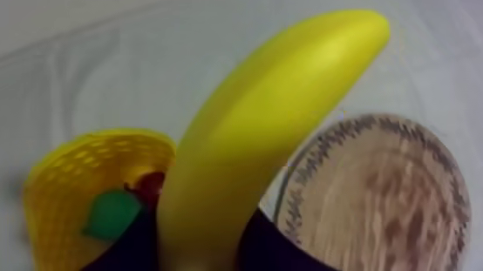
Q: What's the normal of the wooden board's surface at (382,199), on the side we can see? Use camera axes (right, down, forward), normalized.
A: x=0.06, y=-0.22, z=-0.97
